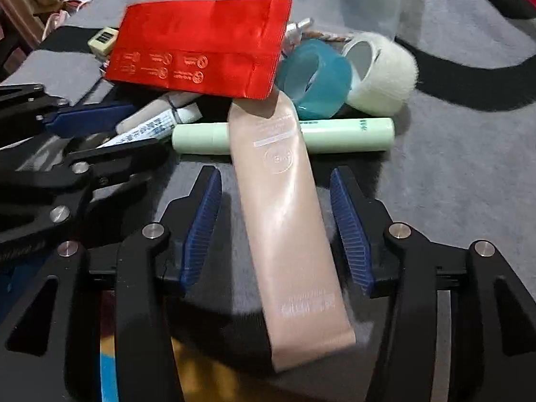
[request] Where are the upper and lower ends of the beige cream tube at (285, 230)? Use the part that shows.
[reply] (256, 92) and (316, 363)
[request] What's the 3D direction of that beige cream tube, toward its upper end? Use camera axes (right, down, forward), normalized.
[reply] (-0.18, -0.93, 0.31)
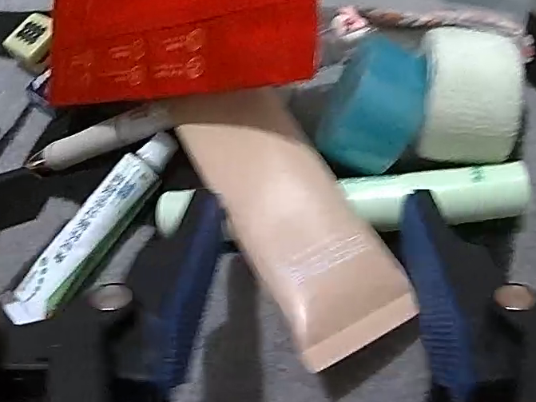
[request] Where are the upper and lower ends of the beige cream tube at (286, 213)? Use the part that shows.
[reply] (201, 80) and (376, 342)
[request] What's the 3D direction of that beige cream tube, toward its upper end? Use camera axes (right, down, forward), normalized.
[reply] (-0.46, -0.73, 0.50)
